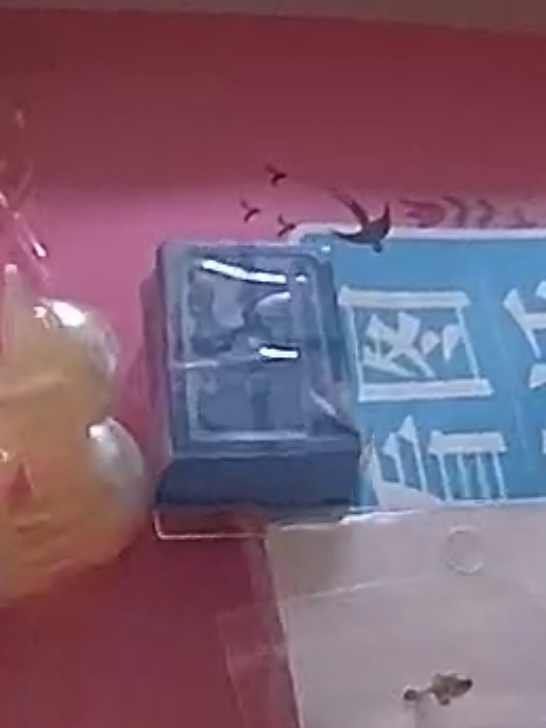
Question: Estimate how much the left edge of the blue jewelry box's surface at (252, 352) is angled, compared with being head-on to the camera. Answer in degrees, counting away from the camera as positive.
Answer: -6

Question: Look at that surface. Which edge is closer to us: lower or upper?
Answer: Lower.

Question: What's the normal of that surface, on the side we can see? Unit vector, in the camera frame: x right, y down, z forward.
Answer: x=0.10, y=-0.60, z=-0.79

